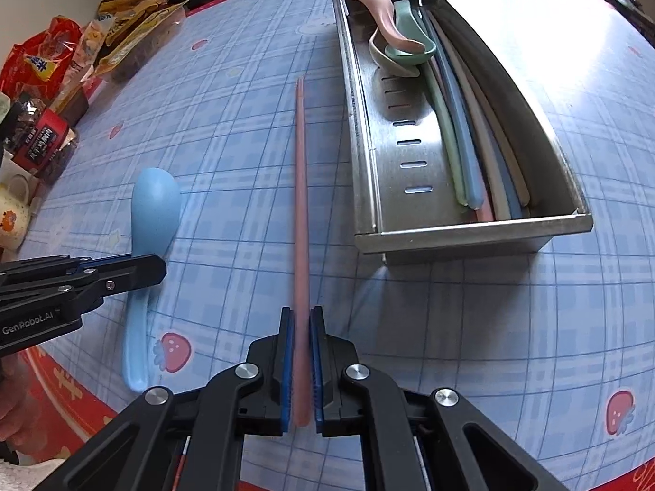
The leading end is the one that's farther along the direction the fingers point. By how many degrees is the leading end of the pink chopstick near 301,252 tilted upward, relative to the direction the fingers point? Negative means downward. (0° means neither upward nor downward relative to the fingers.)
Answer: 48
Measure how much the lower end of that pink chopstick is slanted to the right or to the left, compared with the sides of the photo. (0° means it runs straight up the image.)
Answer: 0 degrees
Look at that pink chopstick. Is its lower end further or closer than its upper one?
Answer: Closer
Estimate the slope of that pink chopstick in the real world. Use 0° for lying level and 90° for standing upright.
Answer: 4 degrees
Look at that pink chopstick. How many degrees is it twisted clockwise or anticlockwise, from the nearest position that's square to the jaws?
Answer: 0 degrees
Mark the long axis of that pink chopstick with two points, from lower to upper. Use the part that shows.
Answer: 302,427 and 300,77
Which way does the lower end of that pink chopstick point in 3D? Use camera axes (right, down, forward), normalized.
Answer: (0.05, 0.90, -0.44)
